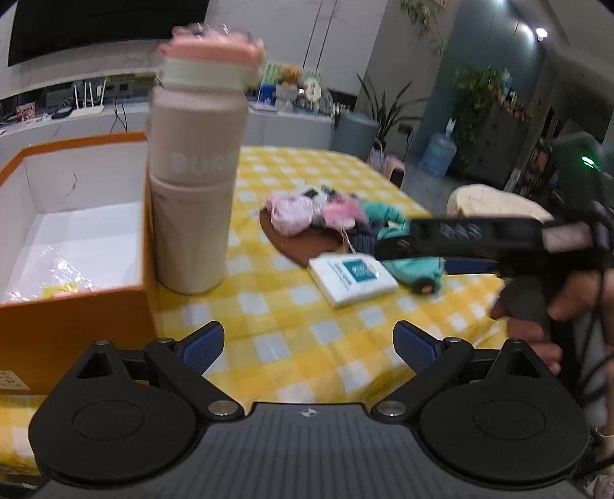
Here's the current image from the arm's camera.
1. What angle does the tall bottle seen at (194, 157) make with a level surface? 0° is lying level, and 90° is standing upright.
88 deg
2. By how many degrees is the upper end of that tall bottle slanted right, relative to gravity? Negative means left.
1
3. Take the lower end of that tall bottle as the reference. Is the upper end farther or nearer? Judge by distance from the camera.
nearer
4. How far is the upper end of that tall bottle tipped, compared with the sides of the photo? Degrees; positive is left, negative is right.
-5
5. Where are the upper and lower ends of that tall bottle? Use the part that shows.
(216, 25) and (191, 293)
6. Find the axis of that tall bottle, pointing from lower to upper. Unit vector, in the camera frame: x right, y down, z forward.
x=0.24, y=-0.79, z=-0.56
